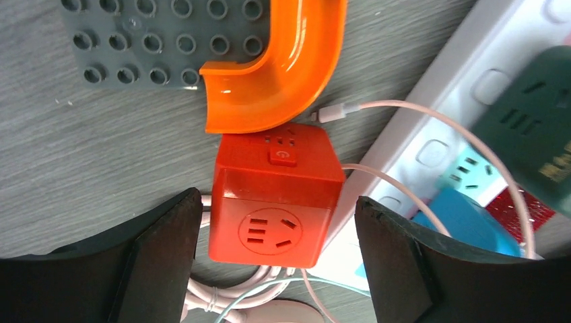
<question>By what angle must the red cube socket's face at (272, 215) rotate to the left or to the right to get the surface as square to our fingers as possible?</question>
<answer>turn it left by 3 degrees</answer>
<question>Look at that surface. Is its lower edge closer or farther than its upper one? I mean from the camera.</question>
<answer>farther</answer>
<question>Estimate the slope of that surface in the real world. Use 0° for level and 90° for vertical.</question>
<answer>6 degrees</answer>
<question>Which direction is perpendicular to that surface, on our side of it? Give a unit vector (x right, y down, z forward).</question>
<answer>[0.06, 0.42, -0.91]</answer>
